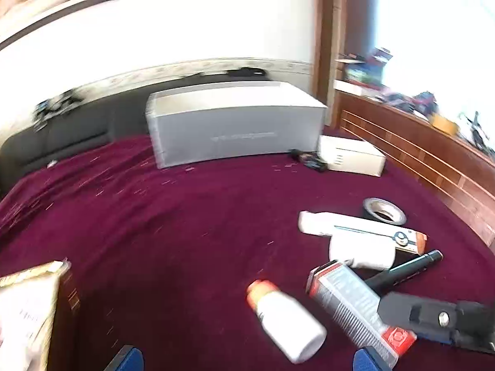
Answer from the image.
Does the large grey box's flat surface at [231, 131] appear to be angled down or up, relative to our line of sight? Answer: Down.
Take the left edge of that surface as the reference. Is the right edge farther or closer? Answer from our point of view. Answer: Farther.
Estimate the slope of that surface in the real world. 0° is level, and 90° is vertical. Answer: 81 degrees.
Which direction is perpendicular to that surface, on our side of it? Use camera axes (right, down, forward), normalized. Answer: (0.27, 0.59, -0.76)
